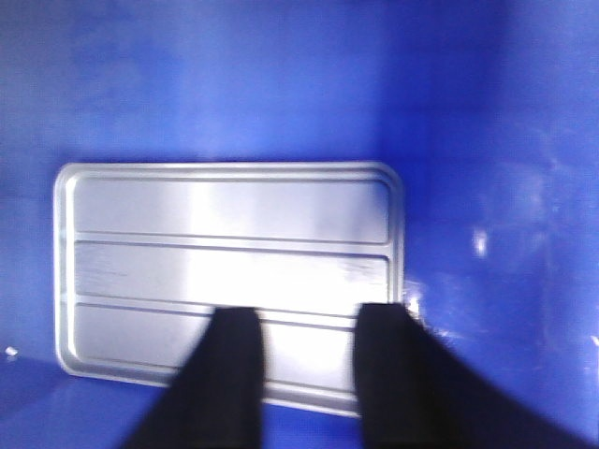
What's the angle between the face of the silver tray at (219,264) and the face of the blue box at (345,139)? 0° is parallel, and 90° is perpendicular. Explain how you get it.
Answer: Normal (right, down, forward): [-0.27, 0.05, -0.96]
Other normal: [-0.28, 0.04, -0.96]
Result: 1 degree
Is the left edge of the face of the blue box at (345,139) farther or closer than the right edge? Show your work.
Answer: Normal (right, down, forward): [-0.28, 0.04, -0.96]
Result: Farther
